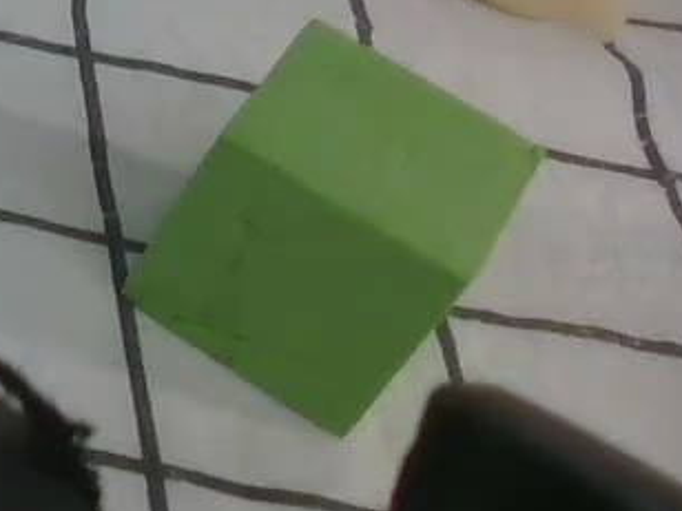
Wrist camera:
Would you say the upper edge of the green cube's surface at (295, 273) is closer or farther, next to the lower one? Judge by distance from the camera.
closer
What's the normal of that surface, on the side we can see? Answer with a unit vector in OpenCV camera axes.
[-0.33, 0.54, -0.78]
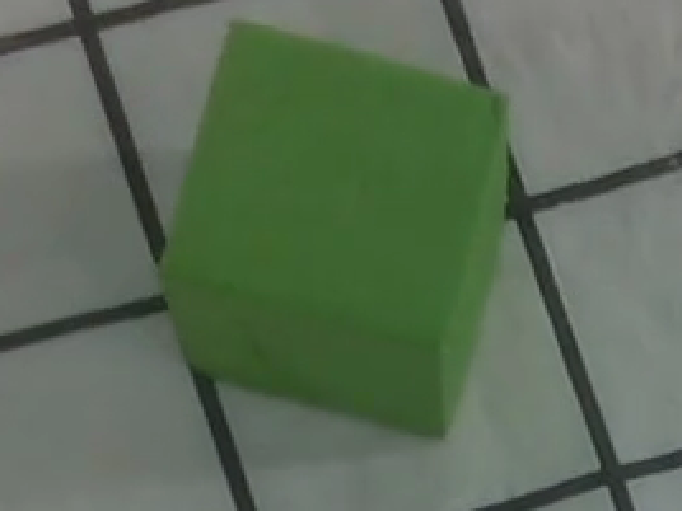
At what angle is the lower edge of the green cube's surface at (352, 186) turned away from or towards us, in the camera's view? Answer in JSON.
{"direction": "towards", "degrees": 24}
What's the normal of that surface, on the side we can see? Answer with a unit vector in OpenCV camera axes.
[-0.07, -0.38, -0.92]
